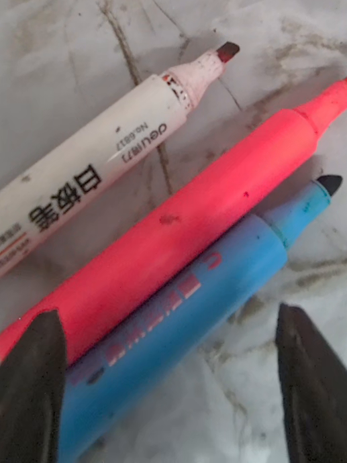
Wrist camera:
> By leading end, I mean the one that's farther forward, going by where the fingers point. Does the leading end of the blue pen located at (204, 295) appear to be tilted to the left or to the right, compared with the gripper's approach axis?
To the right.
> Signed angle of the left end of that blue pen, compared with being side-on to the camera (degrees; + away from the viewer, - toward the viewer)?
-6
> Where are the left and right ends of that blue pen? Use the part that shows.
(48, 437) and (338, 174)
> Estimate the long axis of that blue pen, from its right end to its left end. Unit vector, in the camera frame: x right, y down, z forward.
[-0.80, 0.59, -0.11]
